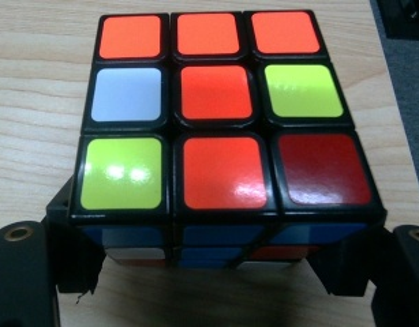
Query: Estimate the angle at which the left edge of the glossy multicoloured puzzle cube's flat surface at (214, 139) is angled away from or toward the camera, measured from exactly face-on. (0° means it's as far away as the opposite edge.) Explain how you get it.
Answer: Normal (right, down, forward): [0.10, -0.40, -0.91]
Result: 7° toward.
